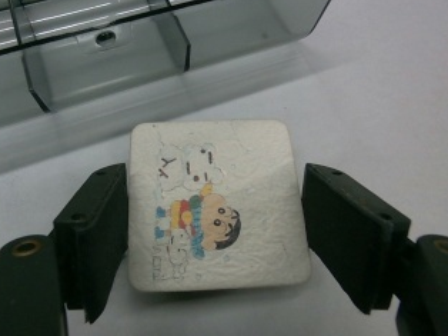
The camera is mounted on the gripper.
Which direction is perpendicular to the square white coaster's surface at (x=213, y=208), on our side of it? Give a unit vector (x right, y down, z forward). (0.13, -0.34, -0.93)
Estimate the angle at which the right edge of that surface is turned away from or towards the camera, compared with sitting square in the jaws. 2° away from the camera.
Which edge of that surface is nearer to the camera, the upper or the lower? The lower edge.
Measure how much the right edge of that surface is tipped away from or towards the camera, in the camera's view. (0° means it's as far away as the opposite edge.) 6° away from the camera.
